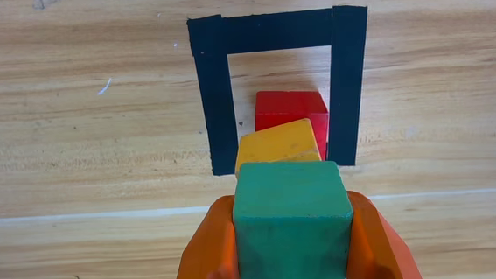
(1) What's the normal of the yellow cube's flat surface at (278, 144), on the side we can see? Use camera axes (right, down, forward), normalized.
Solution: [-0.31, -0.84, -0.45]
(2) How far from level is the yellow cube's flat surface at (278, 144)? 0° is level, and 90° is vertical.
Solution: 85°.
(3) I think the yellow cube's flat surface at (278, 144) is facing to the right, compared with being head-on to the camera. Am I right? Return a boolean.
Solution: False
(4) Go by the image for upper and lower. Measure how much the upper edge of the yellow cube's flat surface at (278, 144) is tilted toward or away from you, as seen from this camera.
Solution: Away by 59°.
